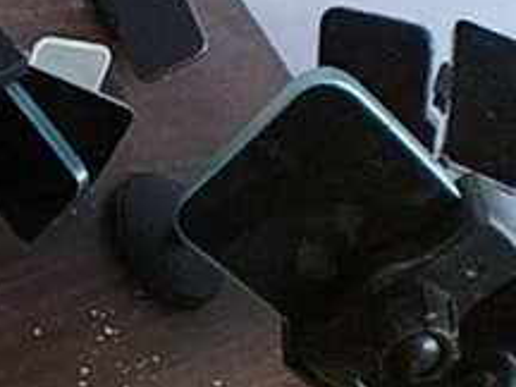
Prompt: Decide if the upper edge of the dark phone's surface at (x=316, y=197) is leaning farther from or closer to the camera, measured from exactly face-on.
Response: Closer.

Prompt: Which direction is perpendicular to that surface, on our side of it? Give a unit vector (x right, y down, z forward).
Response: [0.00, 0.56, -0.83]

